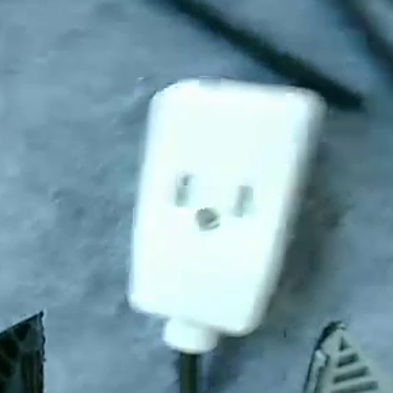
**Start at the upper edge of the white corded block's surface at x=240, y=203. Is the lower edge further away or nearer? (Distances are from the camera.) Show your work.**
Normal (right, down, forward): (-0.19, 0.16, -0.97)
Result: further away

